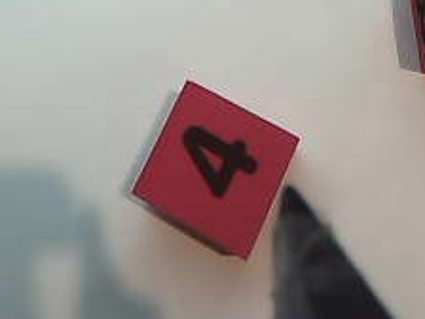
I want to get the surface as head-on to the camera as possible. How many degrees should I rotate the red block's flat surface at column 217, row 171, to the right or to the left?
Turn it right by 3 degrees.

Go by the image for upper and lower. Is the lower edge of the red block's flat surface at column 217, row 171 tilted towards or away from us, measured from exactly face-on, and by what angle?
Towards by 3 degrees.

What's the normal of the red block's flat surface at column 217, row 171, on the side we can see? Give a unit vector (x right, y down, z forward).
x=-0.05, y=-0.06, z=-1.00

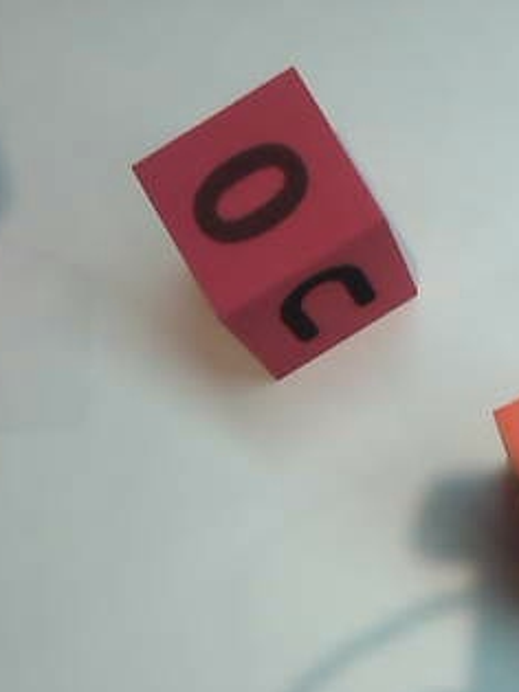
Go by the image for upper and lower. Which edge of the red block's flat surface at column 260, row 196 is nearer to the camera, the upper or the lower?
Lower.

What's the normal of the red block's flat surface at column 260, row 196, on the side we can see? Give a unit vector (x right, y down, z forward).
x=-0.31, y=-0.33, z=-0.89

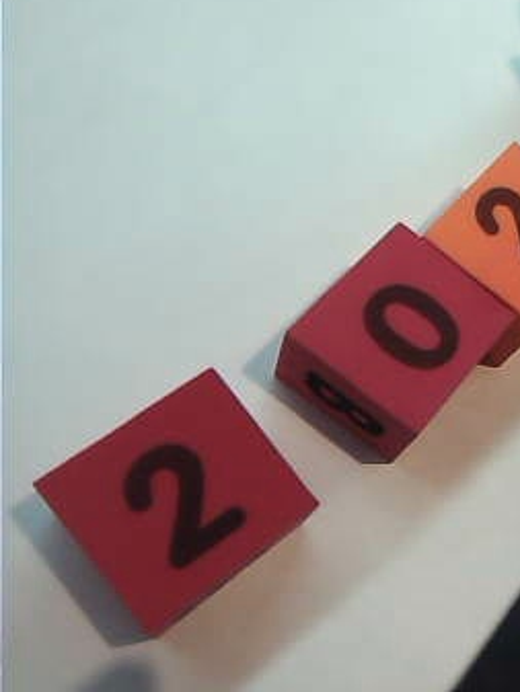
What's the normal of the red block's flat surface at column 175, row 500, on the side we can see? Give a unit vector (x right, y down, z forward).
x=0.02, y=-0.25, z=-0.97

